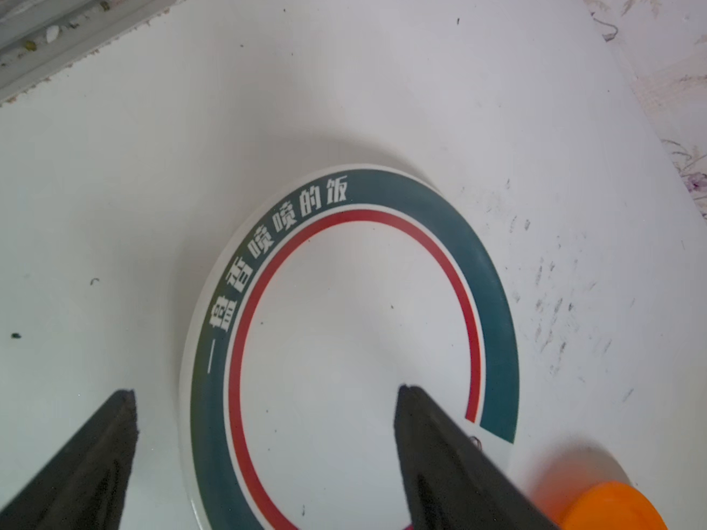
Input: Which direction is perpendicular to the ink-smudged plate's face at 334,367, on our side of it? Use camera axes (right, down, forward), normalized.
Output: x=0.59, y=-0.04, z=-0.80
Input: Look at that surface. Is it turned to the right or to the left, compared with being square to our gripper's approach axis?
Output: Right.
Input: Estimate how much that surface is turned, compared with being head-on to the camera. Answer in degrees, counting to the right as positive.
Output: 34
